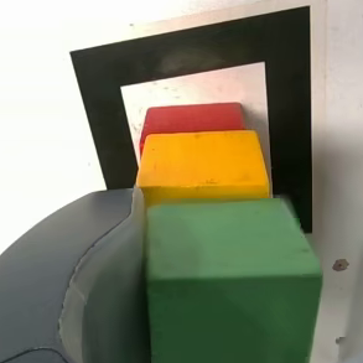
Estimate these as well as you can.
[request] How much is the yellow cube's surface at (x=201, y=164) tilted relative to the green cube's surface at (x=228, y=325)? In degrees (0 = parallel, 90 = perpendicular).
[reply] 78 degrees
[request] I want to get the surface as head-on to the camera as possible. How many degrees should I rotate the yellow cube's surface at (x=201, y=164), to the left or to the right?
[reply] turn it right by 2 degrees
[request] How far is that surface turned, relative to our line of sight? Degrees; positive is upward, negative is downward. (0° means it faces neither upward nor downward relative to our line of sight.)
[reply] 62
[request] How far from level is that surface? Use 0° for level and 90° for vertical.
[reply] 88 degrees
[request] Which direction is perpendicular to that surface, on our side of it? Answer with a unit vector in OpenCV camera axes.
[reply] [-0.04, -0.87, -0.50]
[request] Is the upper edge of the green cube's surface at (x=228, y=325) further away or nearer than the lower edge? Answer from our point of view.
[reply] nearer
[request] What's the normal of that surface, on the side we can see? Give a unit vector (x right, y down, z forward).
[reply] [0.01, 0.31, -0.95]
